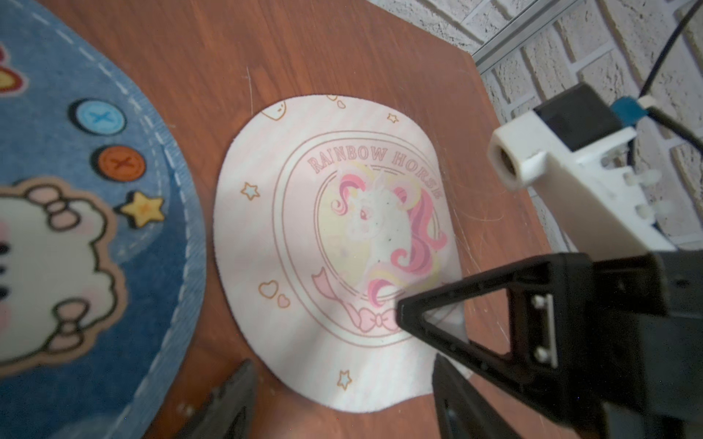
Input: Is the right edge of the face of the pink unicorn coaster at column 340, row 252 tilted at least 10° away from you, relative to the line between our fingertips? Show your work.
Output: Normal (right, down, forward): (0.59, -0.28, -0.76)
Line between the fingertips: (1.00, 0.00, 0.02)
Result: yep
